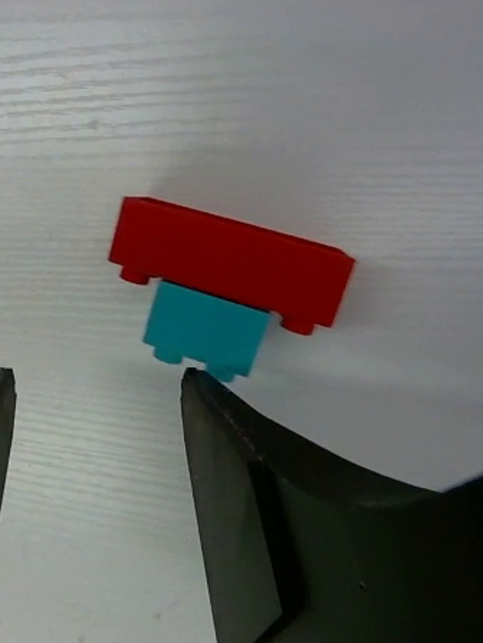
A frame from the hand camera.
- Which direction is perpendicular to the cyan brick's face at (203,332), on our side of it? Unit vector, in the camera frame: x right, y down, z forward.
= [-0.06, 0.20, -0.98]
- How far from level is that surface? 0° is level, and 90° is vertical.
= 1°
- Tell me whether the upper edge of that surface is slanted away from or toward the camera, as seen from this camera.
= toward
